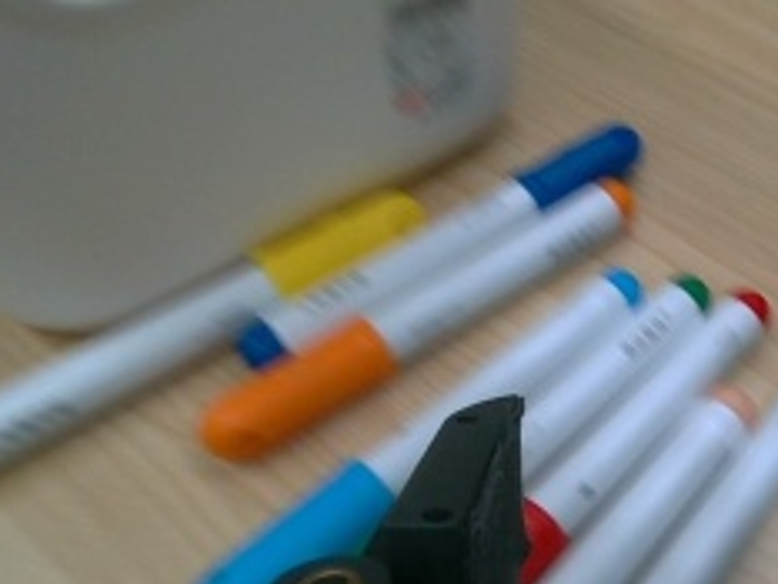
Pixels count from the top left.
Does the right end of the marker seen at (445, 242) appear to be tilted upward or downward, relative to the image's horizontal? Up.
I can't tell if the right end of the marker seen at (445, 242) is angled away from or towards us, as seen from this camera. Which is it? Away.
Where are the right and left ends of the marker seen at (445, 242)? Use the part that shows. (637, 134) and (243, 357)
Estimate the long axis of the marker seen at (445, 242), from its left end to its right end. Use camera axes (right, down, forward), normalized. (0.83, -0.51, 0.24)
